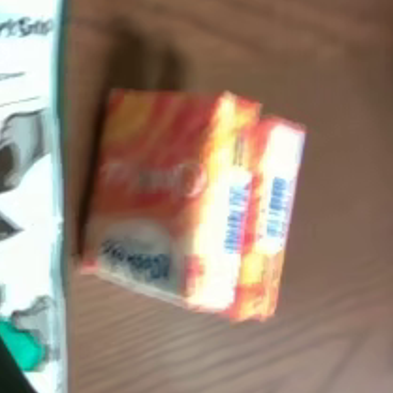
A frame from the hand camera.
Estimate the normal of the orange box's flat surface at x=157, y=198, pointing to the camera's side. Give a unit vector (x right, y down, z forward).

x=-0.53, y=-0.10, z=-0.84

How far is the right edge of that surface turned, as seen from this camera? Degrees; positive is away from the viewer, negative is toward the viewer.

-35

